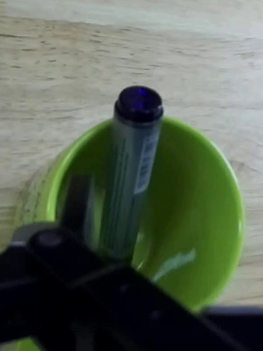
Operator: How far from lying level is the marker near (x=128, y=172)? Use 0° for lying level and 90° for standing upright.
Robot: 52°
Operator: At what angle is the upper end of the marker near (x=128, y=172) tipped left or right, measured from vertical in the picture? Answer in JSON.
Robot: {"direction": "right", "degrees": 10}
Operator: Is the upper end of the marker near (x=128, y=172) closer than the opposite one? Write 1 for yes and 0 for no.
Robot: 1
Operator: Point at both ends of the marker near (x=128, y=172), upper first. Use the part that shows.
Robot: (x=144, y=86) and (x=112, y=260)
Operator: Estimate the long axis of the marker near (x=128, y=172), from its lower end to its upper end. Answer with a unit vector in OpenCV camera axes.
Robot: [0.13, -0.71, -0.69]
